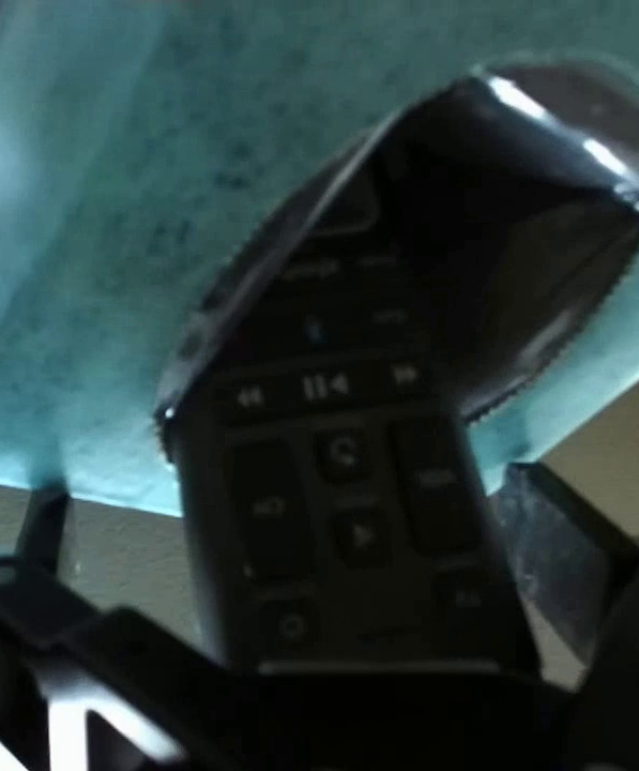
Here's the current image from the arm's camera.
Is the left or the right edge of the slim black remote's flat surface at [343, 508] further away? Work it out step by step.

Normal (right, down, forward): [0.13, -0.35, -0.93]
Result: Right.

